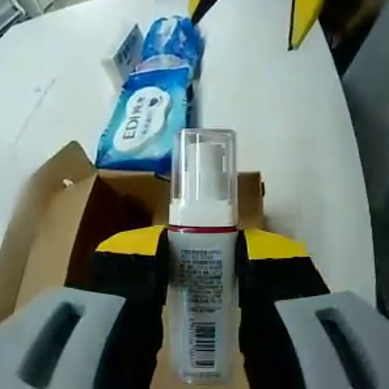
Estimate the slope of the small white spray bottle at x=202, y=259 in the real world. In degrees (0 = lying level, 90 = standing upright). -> 22 degrees.
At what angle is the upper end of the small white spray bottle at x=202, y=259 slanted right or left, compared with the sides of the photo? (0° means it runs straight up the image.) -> Right by 1 degree.
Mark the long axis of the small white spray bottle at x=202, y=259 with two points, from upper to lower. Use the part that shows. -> x=206, y=130 and x=199, y=383
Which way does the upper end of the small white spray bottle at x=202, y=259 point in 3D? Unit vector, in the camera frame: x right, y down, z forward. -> (0.03, -1.00, 0.04)
